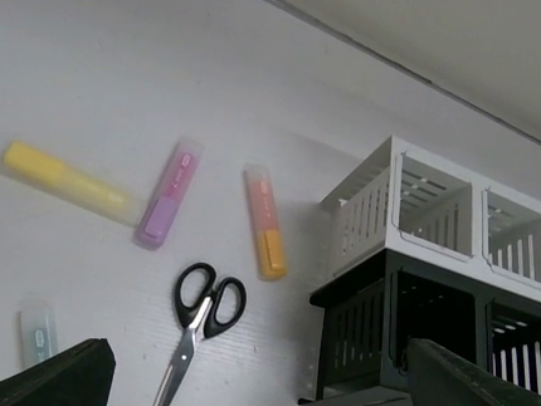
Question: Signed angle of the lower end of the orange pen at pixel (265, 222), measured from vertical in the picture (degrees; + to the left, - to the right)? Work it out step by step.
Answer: Ends: lower (275, 279); upper (255, 164)
Result: -10

